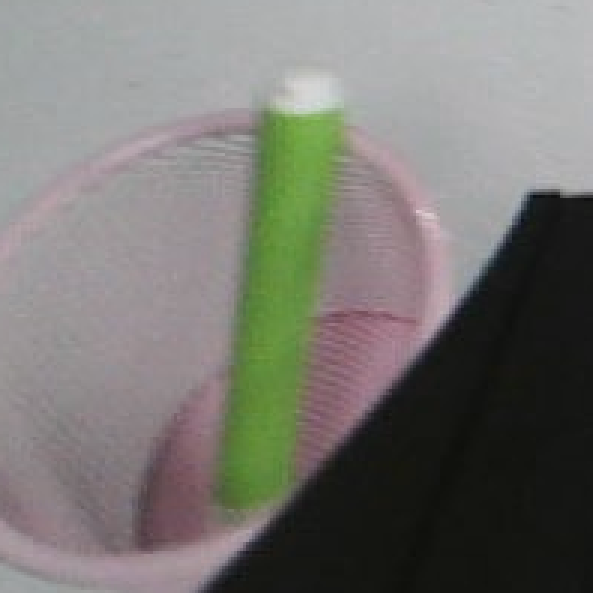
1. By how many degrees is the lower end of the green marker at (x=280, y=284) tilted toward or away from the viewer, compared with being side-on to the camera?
2 degrees away from the viewer
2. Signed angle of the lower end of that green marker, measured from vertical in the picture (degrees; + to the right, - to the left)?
-7
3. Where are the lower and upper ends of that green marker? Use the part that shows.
(x=253, y=512) and (x=305, y=72)
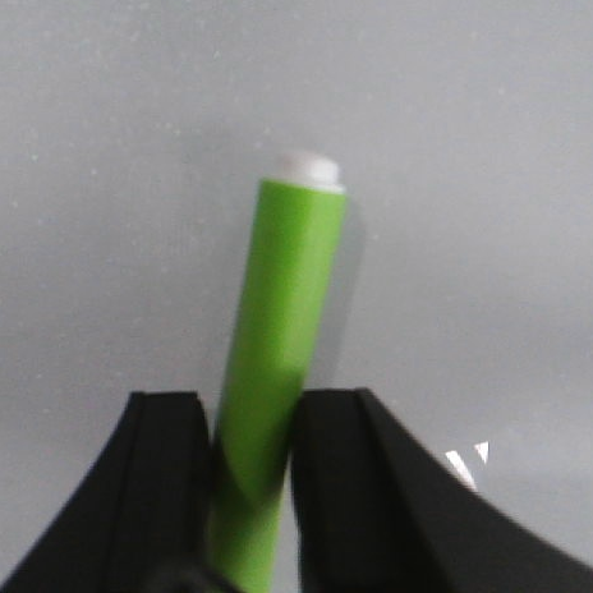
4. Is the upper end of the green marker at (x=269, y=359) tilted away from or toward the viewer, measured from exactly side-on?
toward the viewer
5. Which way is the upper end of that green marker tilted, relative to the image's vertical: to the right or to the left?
to the right
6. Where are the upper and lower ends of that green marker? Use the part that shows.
(x=309, y=153) and (x=225, y=587)
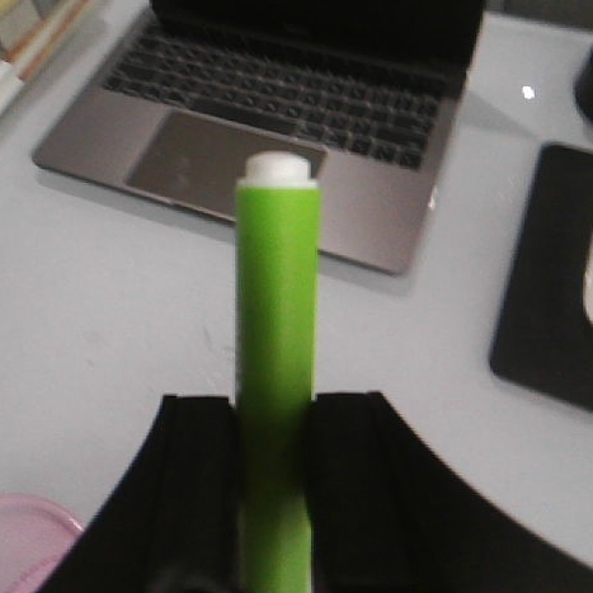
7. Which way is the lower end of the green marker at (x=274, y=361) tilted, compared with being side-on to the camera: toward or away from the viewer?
away from the viewer
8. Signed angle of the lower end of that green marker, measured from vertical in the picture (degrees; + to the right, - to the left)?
-1
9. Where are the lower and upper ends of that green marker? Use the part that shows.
(x=271, y=592) and (x=277, y=152)
